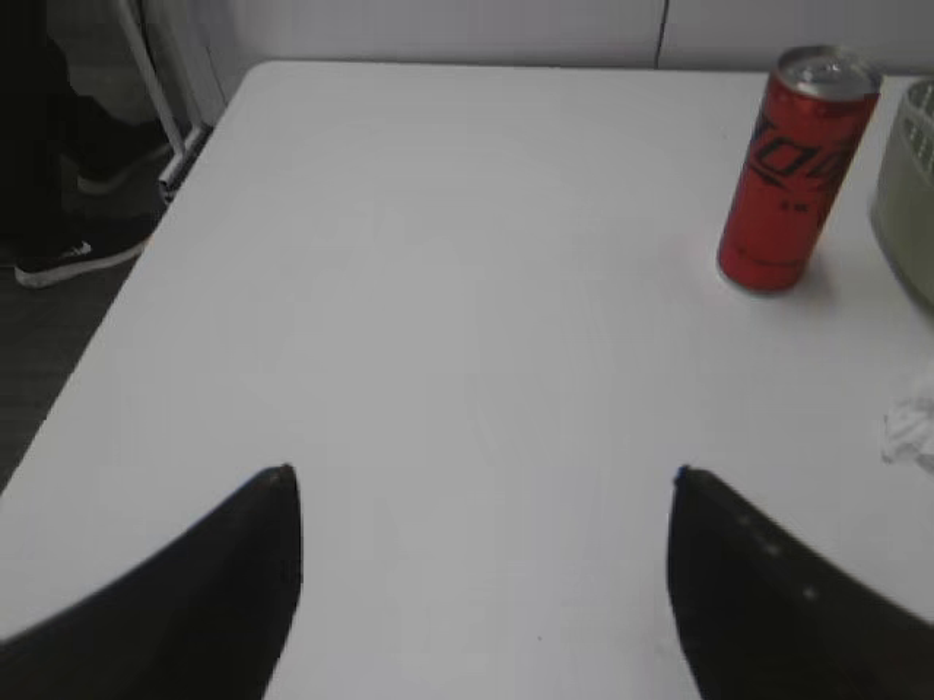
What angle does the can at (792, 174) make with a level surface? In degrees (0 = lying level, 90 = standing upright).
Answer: 77°
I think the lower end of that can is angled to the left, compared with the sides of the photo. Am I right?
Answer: yes
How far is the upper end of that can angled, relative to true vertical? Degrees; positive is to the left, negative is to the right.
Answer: 0
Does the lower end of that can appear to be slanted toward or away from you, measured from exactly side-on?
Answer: away from me
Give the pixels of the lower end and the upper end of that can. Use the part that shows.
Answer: (750, 289) and (838, 47)
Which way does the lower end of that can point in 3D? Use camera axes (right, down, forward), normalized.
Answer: [-0.07, 0.78, 0.62]
